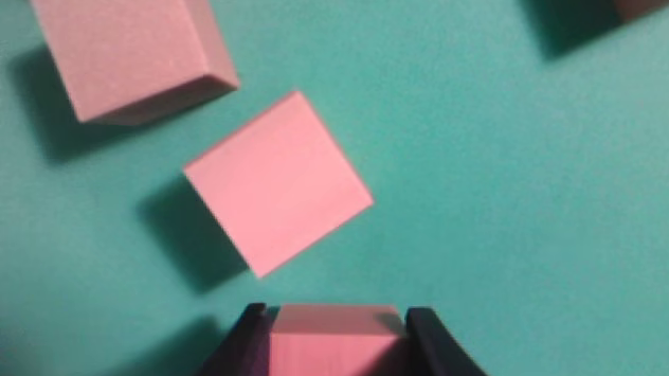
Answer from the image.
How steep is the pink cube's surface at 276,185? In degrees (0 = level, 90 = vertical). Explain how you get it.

Normal (right, down, forward): [-0.04, 0.02, -1.00]
Up: [-0.03, 0.07, -1.00]
Result: 2°

